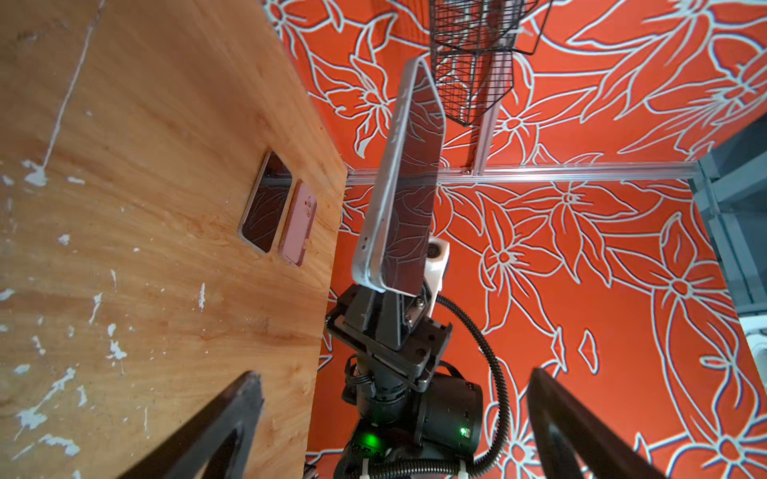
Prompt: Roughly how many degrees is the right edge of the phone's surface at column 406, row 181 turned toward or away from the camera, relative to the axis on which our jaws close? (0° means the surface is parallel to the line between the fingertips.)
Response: 57 degrees away from the camera.

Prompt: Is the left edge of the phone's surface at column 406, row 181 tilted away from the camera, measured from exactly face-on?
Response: No.

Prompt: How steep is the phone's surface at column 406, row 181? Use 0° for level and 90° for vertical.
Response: 22 degrees.

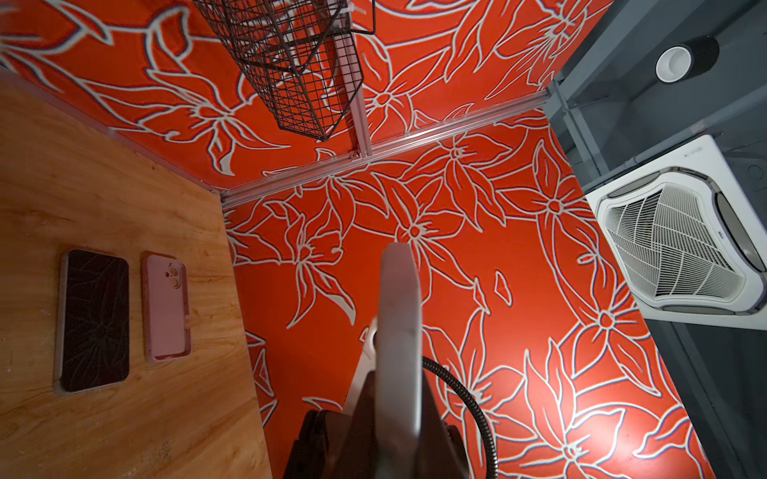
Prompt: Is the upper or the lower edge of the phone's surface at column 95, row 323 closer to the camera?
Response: The lower edge.

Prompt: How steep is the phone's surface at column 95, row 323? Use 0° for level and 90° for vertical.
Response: 1 degree.

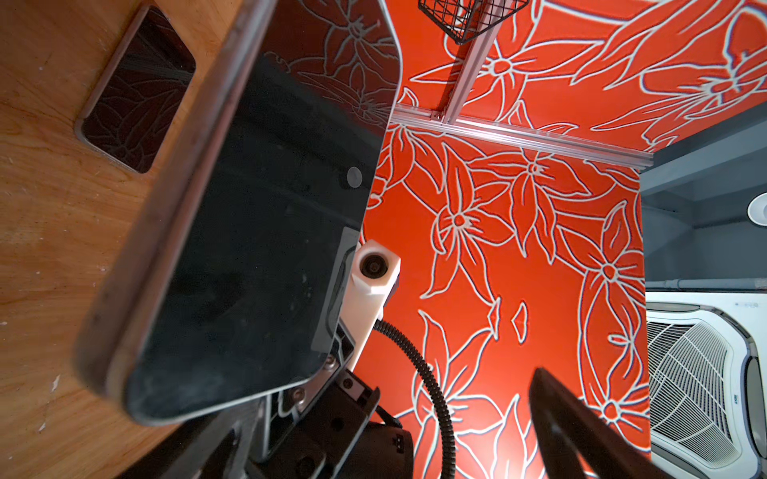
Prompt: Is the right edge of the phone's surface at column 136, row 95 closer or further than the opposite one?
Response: Further.

